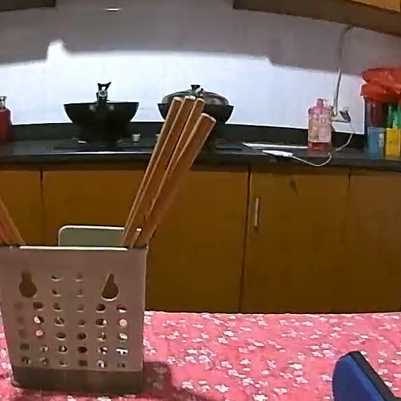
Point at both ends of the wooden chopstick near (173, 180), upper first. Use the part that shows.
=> (208, 112) and (139, 248)
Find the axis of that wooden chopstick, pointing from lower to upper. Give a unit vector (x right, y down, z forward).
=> (0.44, -0.78, -0.43)
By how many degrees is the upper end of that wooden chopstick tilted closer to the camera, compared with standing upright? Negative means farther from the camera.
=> 20
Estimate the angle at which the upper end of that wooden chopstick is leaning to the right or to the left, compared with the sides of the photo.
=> 27 degrees to the right
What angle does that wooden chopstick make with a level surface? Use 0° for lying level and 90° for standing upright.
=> 61 degrees
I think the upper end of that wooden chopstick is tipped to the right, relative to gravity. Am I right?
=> yes
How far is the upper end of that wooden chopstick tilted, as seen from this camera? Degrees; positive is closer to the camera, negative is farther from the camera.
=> 26
